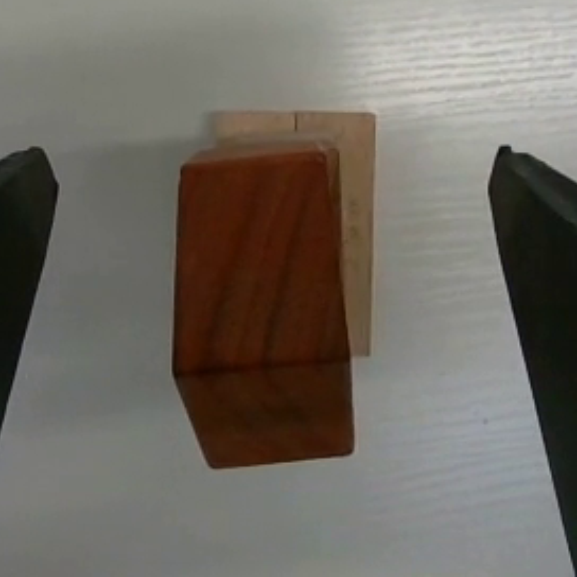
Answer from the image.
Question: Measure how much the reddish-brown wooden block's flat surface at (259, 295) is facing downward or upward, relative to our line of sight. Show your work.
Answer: Normal (right, down, forward): x=-0.01, y=0.21, z=-0.98
Result: 13 degrees downward

